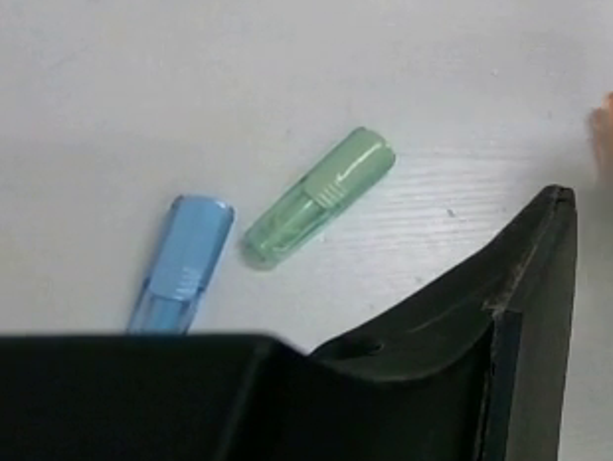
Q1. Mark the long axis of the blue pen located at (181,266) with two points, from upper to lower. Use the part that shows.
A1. (208,197) and (154,338)

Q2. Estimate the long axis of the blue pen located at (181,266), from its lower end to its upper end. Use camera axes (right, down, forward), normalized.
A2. x=0.25, y=-0.92, z=0.30

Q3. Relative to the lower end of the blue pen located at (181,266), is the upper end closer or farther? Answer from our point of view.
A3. farther

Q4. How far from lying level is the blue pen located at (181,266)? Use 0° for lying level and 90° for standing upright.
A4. 1 deg

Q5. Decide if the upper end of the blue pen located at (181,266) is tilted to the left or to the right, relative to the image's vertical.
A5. right

